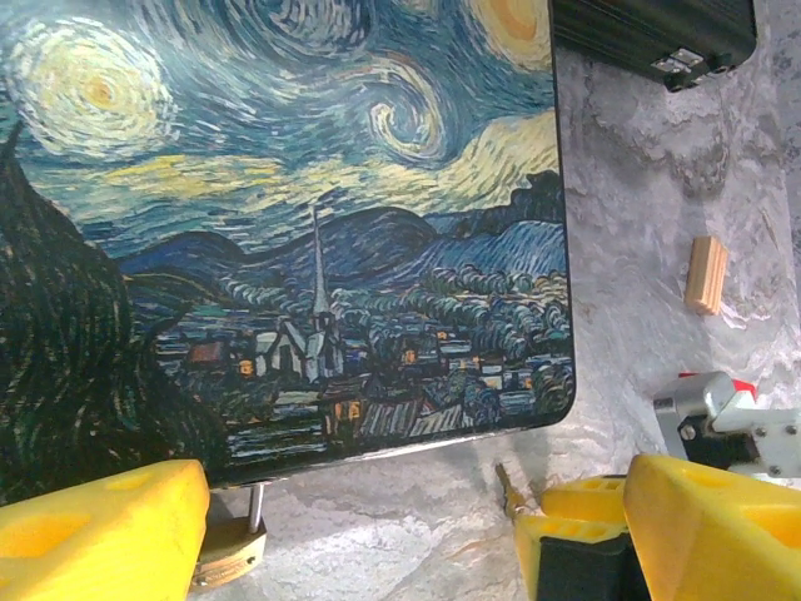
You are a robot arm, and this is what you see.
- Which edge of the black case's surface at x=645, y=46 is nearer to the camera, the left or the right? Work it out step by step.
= Normal (right, down, forward): [0.11, 0.99, -0.07]
Result: left
